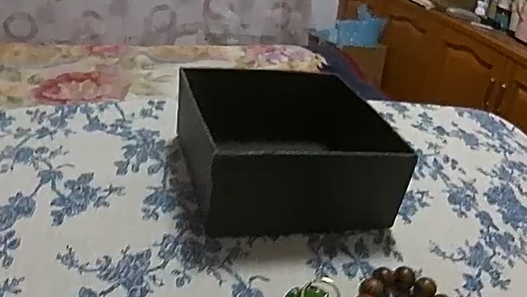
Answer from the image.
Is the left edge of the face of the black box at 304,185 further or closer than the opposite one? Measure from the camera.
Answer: Closer
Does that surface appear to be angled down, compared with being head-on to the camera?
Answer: Yep
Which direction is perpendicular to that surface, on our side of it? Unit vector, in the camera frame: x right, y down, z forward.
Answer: (0.27, 0.51, -0.82)
